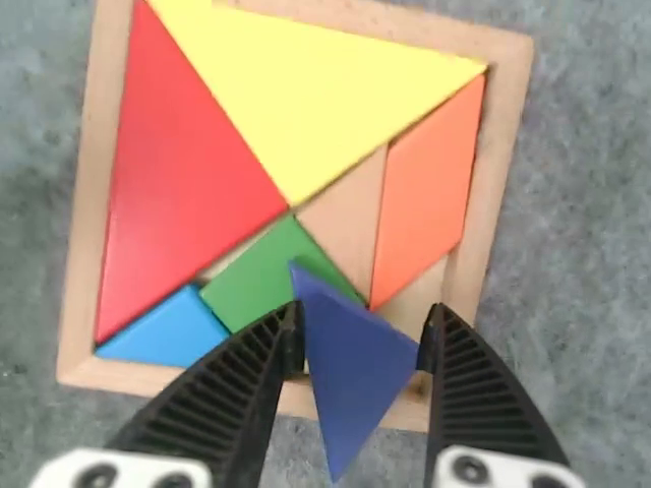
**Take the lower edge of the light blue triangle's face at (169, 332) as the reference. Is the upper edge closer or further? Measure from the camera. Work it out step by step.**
Normal (right, down, forward): x=0.04, y=0.16, z=-0.99
Result: closer

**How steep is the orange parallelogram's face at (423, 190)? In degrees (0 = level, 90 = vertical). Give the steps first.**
Normal (right, down, forward): x=0.06, y=0.08, z=-1.00
Up: x=0.08, y=0.12, z=-0.99
Result: 3 degrees

